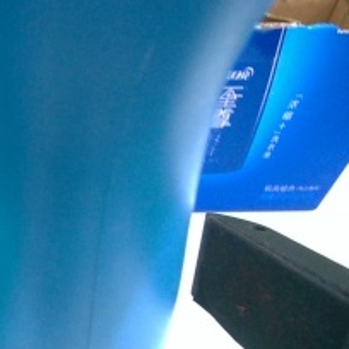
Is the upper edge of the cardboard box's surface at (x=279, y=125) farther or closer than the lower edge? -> Closer
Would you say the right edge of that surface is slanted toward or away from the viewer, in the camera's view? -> Away
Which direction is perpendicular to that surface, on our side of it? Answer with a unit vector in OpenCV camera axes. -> (0.35, 0.57, -0.75)
